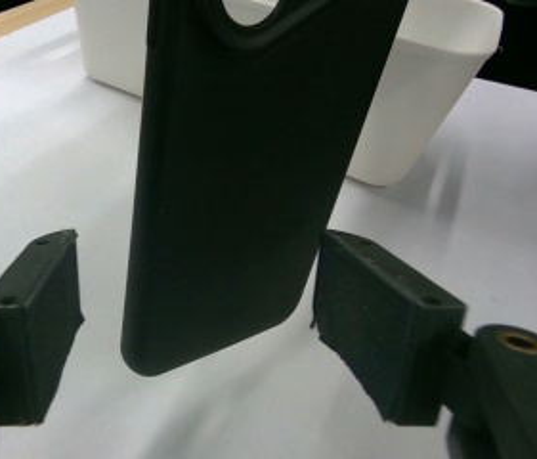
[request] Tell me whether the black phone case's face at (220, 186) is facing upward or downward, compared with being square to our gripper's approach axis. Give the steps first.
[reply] Normal (right, down, forward): x=0.66, y=0.44, z=-0.60
Fingers: x=-0.23, y=-0.30, z=0.93
Result: downward
